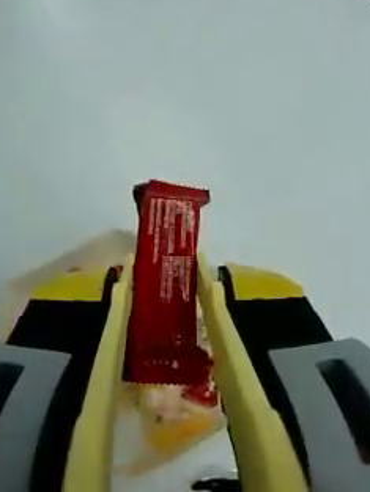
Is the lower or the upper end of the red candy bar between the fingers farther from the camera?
The upper end.
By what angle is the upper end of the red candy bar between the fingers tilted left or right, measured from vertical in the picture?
4° right.
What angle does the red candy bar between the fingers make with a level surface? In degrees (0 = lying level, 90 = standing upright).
3°.
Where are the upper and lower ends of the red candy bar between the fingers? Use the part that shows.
[173, 181] and [159, 406]
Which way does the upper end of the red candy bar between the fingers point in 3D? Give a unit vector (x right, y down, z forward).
[0.02, -0.88, 0.47]
